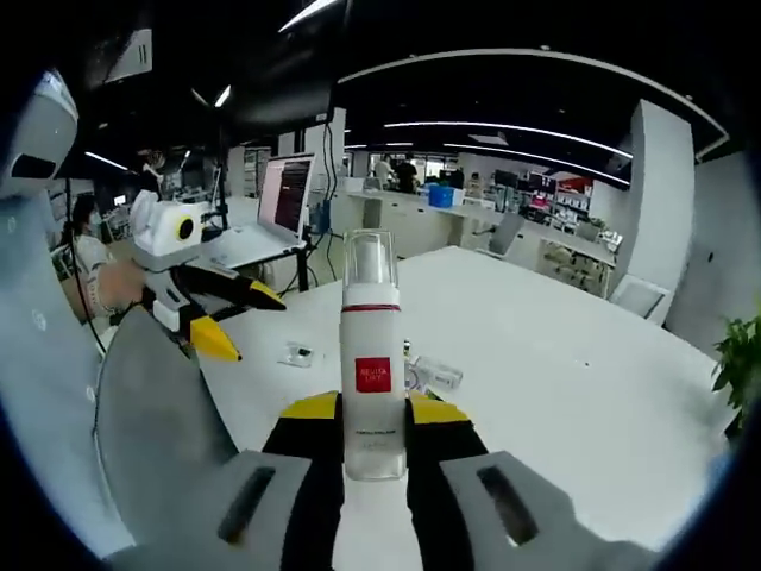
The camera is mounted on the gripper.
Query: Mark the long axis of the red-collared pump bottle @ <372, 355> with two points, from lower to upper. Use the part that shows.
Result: <375, 479> and <370, 230>
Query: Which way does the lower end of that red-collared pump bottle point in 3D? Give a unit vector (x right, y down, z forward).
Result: x=0.03, y=0.94, z=-0.34
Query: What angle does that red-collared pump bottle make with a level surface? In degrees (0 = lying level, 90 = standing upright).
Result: 45 degrees
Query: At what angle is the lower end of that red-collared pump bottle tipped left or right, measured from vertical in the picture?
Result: 1 degree right
